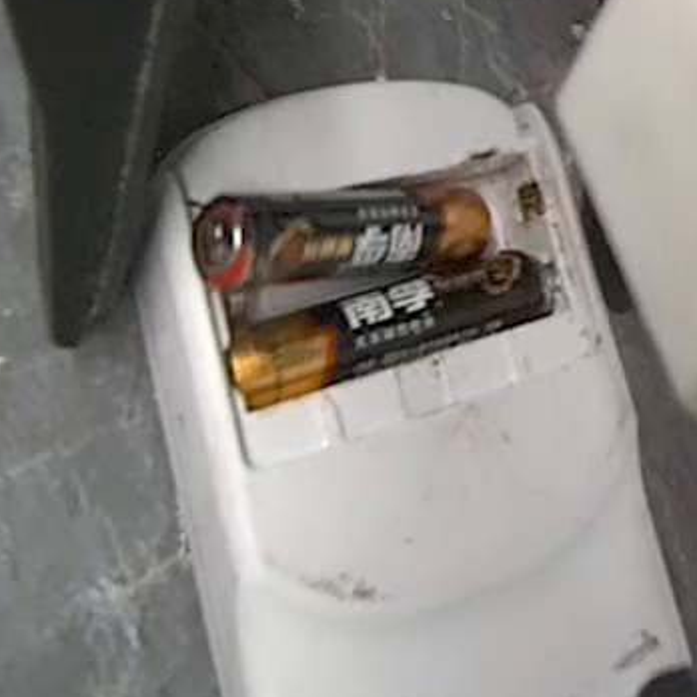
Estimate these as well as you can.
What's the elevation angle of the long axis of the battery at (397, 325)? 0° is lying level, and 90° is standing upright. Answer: 1 degree
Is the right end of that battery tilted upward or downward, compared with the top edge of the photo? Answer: up
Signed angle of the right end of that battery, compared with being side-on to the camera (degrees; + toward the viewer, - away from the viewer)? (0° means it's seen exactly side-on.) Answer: -25
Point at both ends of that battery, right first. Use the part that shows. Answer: (551, 278) and (230, 376)
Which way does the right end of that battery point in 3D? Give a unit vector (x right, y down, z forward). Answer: x=0.89, y=-0.24, z=0.38
